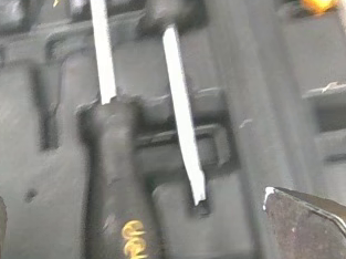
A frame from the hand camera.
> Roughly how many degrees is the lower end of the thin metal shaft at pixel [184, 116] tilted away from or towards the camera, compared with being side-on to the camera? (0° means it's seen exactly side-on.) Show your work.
Ends: lower [200, 204]; upper [167, 26]
Axis, upper to lower (right, down, forward): [0.16, 0.91, -0.39]
Result: 26 degrees towards the camera.
